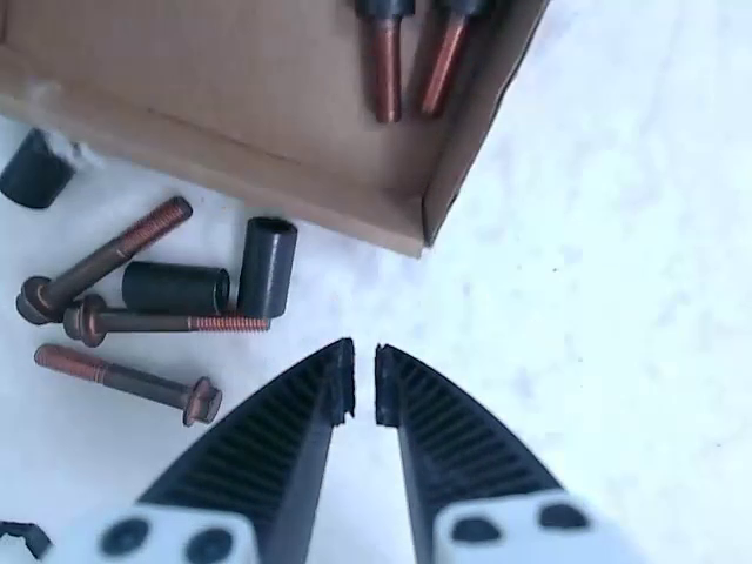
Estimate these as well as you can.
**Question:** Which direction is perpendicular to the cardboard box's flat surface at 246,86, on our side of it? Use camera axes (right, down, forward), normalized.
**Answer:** x=-0.03, y=0.34, z=-0.94

